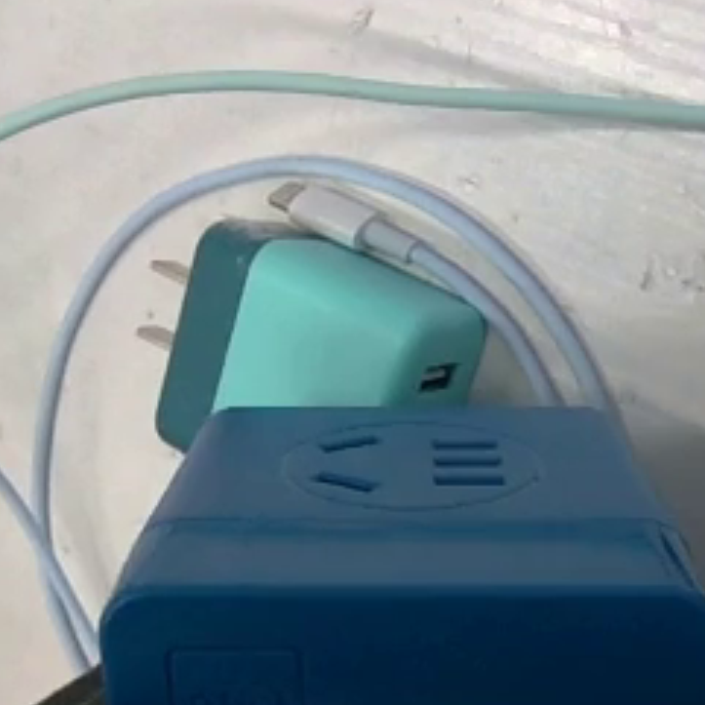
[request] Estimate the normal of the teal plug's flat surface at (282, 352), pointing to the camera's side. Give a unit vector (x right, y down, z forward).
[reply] x=-0.49, y=0.06, z=-0.87
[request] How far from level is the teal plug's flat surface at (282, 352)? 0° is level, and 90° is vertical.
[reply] 4°
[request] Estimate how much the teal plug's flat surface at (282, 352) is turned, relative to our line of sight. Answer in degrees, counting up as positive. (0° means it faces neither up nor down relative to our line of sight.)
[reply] -5
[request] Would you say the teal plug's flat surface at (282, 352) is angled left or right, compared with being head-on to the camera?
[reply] left
